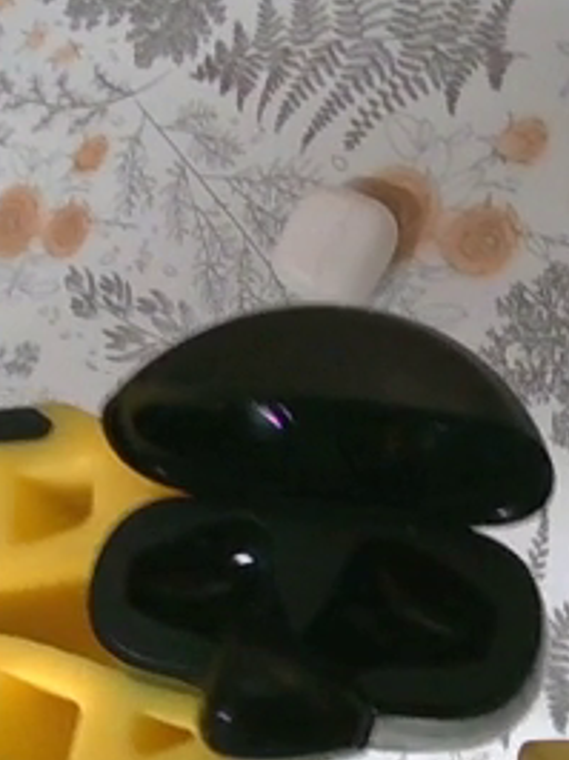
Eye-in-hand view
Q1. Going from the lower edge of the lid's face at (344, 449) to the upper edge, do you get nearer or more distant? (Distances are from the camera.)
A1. nearer

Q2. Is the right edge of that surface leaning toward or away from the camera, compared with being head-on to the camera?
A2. toward

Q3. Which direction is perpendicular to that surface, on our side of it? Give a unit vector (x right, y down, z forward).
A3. x=-0.21, y=0.71, z=-0.67

